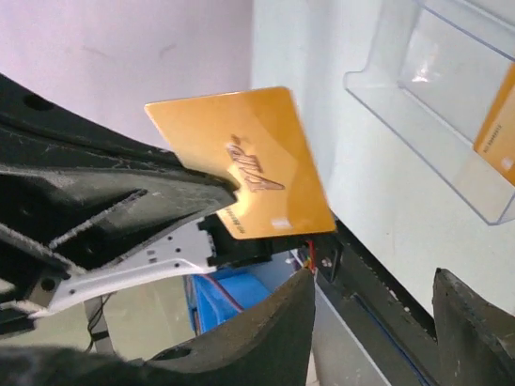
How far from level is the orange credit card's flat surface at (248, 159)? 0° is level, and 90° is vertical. 59°
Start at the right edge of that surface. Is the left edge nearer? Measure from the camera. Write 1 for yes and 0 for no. 0
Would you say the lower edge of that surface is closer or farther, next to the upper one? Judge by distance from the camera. farther
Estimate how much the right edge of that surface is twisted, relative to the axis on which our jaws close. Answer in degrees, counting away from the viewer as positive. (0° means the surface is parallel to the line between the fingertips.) 1
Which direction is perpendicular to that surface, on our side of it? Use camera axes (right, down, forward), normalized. x=-0.18, y=0.68, z=-0.71
